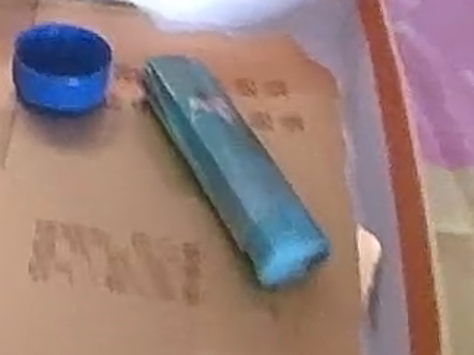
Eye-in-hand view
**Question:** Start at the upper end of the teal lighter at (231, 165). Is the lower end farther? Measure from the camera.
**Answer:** nope

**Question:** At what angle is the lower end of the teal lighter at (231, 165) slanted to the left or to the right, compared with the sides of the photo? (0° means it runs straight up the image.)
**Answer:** right by 34°

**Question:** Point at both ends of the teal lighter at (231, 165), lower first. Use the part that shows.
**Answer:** (302, 277) and (154, 55)

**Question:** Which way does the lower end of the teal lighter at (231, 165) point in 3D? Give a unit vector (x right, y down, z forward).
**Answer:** (0.47, 0.68, -0.56)

